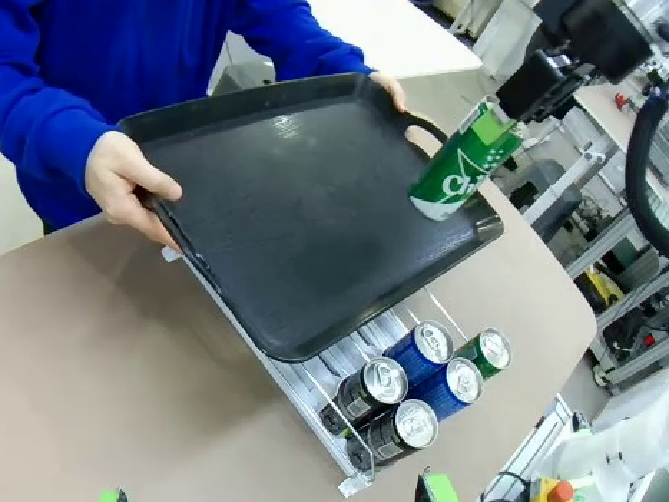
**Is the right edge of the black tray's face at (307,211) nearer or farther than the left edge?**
farther

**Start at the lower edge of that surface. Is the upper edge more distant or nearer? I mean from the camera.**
more distant

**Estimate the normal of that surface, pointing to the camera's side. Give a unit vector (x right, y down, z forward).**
x=0.42, y=-0.54, z=-0.73

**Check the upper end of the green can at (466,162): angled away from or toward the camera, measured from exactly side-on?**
toward the camera

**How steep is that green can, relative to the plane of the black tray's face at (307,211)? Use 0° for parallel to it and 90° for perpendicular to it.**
84°

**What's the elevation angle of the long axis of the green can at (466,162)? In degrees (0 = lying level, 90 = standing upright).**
82°

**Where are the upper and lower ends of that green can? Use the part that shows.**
(510,111) and (422,212)

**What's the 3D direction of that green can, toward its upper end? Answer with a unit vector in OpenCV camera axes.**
x=0.36, y=-0.48, z=-0.80

